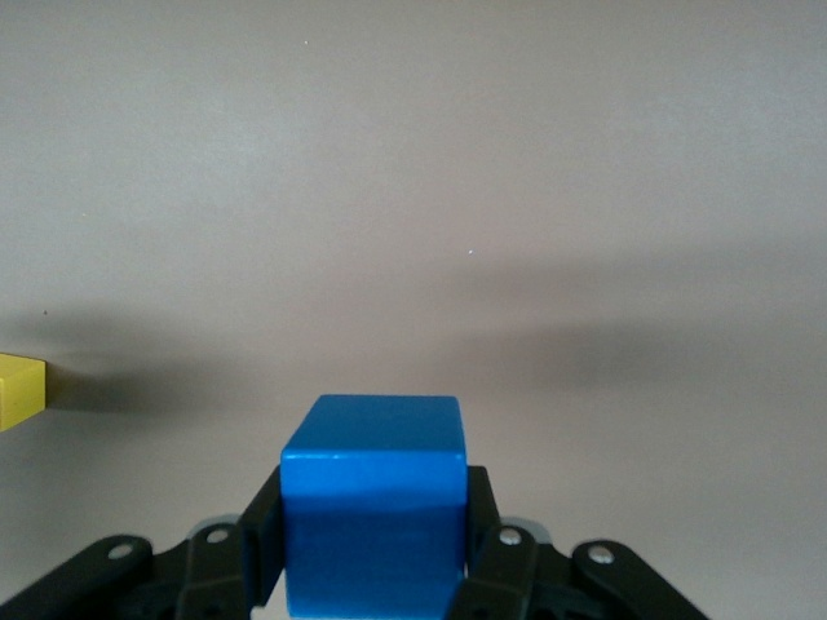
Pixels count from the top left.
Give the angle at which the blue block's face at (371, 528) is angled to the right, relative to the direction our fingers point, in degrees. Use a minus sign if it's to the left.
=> -2
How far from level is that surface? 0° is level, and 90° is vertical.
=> 10 degrees.
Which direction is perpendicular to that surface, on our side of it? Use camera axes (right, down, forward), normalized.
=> [-0.04, 0.04, -1.00]
